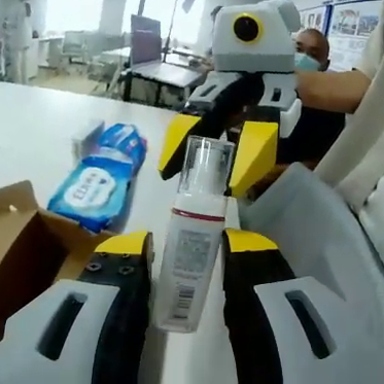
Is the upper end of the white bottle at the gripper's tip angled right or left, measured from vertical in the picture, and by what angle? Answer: right by 11 deg
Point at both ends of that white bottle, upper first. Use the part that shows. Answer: (x=211, y=139) and (x=173, y=331)
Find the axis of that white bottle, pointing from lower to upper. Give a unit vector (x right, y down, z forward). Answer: (0.17, -0.98, -0.06)
